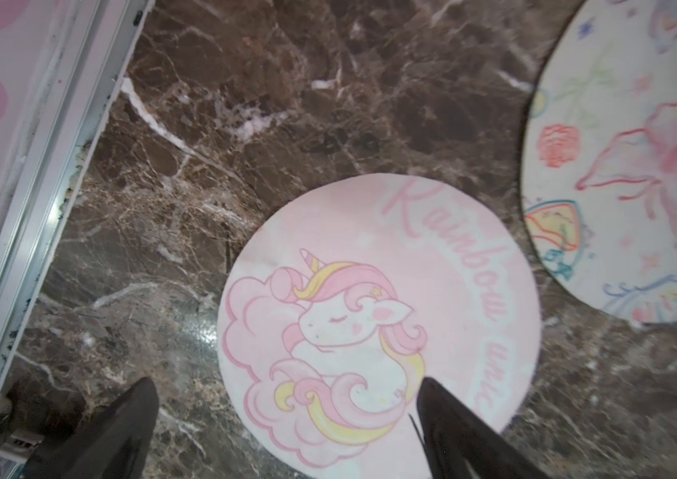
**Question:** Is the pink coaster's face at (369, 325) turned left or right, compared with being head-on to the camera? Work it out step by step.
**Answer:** Normal (right, down, forward): [0.15, 0.20, -0.97]
Result: right

